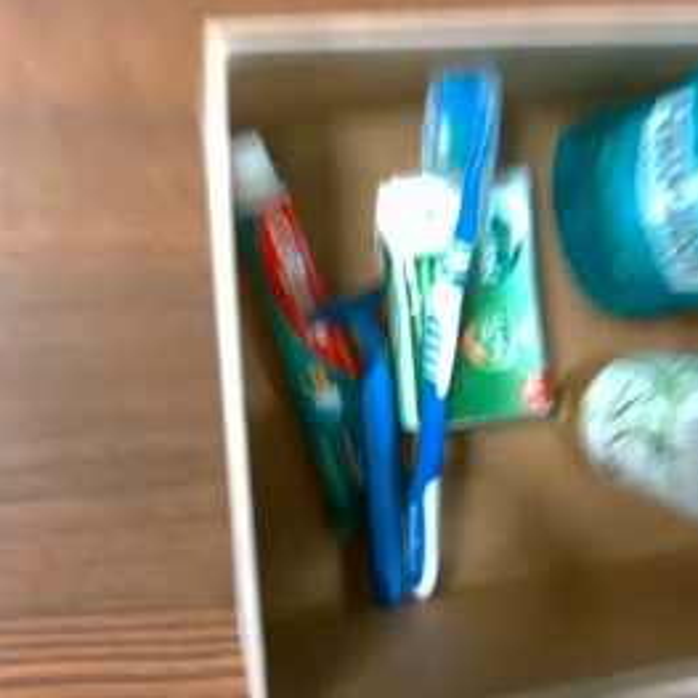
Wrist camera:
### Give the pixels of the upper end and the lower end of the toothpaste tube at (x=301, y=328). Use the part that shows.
(x=241, y=134) and (x=364, y=530)

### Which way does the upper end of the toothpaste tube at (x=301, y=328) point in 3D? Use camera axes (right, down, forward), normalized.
(-0.30, -0.95, -0.08)

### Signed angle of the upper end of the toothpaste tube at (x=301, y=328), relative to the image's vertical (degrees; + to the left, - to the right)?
17

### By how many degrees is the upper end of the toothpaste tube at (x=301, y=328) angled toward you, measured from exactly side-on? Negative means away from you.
3

